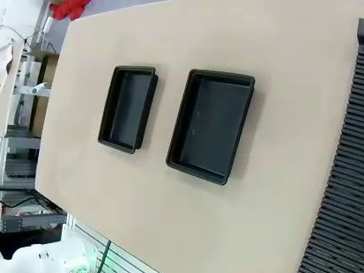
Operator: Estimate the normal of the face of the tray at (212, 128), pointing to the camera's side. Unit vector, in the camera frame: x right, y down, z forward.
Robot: [-0.62, -0.13, -0.78]
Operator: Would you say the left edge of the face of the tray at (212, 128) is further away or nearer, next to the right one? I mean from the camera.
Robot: further away
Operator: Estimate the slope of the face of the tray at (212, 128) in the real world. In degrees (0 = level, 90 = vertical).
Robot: 1°
